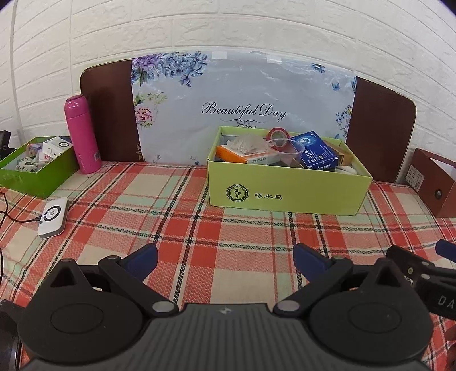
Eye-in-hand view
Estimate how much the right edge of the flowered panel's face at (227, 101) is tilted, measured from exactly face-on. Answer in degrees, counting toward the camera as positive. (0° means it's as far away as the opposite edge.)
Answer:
4
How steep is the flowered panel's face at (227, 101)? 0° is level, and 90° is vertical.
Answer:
87 deg
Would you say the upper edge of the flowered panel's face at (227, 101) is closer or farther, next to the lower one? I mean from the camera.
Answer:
closer
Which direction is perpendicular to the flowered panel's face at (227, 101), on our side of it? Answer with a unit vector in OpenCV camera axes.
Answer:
(-0.07, 0.54, -0.84)
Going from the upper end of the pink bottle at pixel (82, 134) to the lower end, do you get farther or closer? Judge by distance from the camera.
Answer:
farther
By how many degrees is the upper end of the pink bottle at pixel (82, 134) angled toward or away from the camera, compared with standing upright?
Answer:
1 deg away from the camera
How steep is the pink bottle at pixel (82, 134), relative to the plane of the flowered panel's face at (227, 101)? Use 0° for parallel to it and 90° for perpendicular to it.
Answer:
2 deg
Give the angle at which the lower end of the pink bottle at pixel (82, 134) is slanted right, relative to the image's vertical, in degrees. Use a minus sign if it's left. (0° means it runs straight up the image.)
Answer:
14
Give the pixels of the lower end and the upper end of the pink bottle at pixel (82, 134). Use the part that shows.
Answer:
(93, 172) and (73, 95)
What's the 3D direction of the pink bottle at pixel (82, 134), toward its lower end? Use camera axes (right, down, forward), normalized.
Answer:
(-0.03, 0.82, 0.58)
